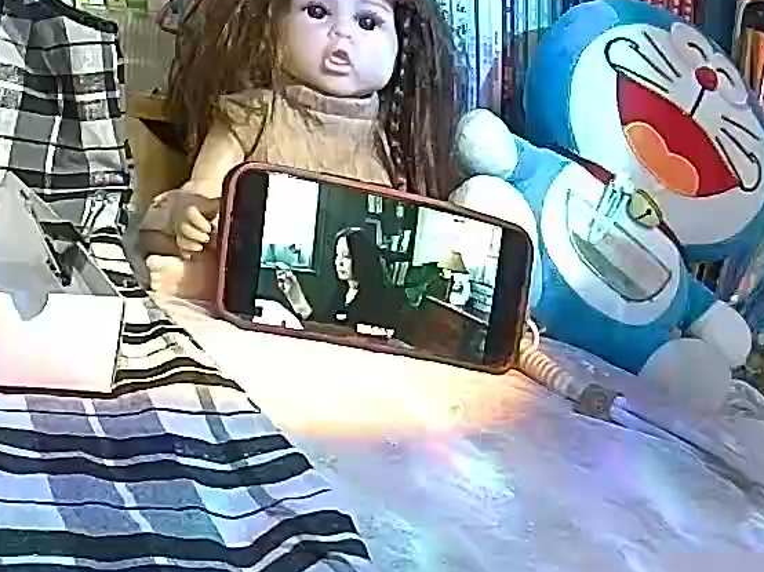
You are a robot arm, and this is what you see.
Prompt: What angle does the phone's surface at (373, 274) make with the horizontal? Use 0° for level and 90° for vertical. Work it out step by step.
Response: Normal (right, down, forward): x=0.40, y=0.10, z=-0.91
Up: x=0.25, y=-0.95, z=-0.20
Result: 79°

